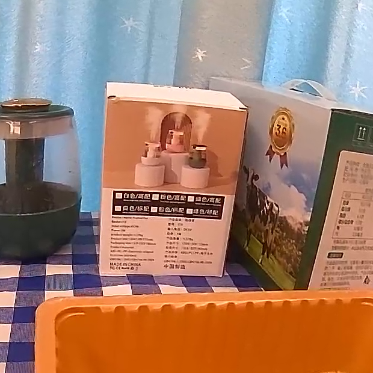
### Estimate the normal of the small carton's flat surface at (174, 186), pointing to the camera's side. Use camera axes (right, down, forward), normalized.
(0.16, 0.29, -0.94)

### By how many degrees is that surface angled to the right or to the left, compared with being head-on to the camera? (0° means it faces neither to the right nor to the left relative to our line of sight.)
8° to the right

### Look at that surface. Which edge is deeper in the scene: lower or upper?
the lower edge

